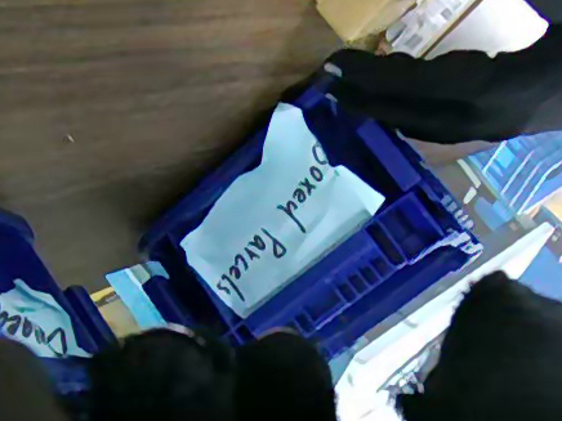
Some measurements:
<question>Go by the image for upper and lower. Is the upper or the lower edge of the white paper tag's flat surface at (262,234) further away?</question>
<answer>lower</answer>
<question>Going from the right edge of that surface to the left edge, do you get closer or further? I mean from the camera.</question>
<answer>further</answer>
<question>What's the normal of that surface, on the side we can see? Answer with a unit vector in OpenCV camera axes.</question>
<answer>(-0.33, 0.14, -0.93)</answer>
